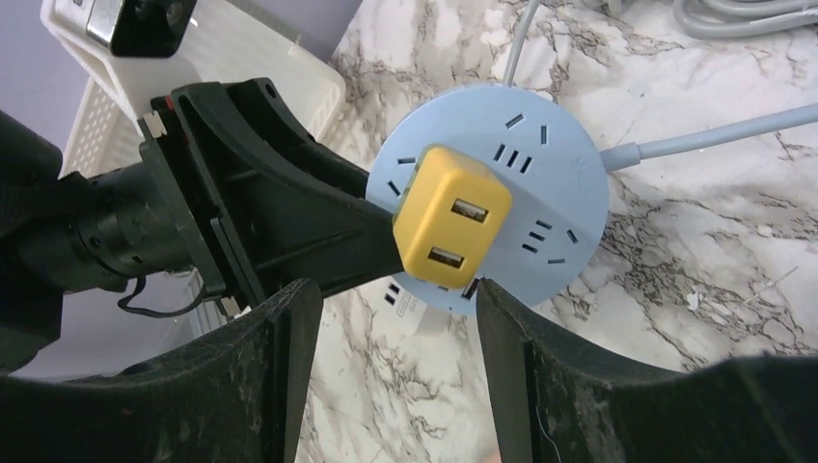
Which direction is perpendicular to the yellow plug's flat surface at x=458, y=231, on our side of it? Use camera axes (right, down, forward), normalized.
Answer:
[0.07, 0.38, -0.92]
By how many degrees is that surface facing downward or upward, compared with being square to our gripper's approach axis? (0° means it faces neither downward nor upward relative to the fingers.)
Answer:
up by 27°
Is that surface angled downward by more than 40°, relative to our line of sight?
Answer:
no
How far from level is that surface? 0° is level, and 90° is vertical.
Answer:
58°
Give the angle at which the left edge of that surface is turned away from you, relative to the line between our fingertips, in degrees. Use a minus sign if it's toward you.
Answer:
-4
